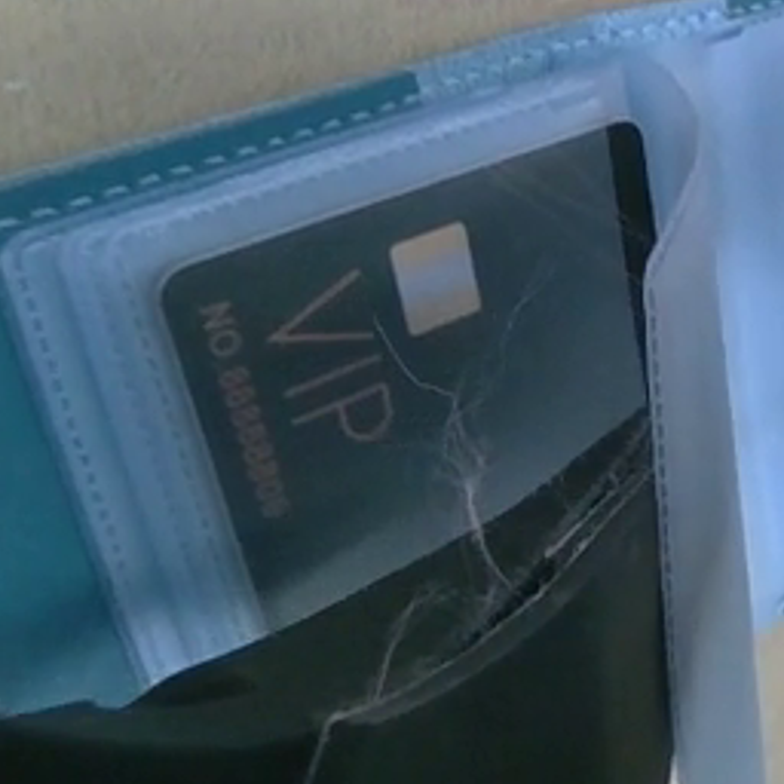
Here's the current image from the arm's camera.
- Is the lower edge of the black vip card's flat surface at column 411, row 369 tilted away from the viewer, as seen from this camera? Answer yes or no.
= Yes.
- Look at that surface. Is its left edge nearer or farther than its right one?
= Nearer.
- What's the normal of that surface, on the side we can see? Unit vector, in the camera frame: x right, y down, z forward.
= [0.40, 0.36, -0.84]
